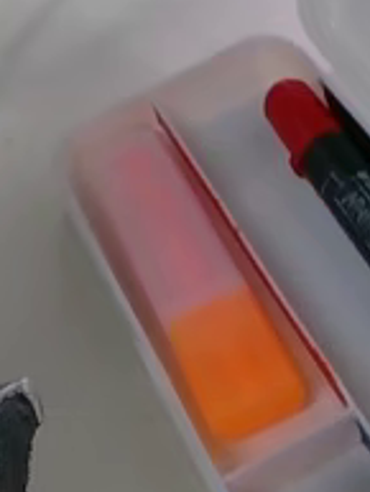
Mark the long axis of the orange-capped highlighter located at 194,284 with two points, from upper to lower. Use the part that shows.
118,137 and 268,426

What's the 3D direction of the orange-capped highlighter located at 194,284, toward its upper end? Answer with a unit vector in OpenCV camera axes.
x=-0.35, y=-0.66, z=0.67

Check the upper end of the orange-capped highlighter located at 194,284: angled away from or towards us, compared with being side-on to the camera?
Away

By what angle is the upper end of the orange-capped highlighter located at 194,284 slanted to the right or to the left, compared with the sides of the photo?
27 degrees left

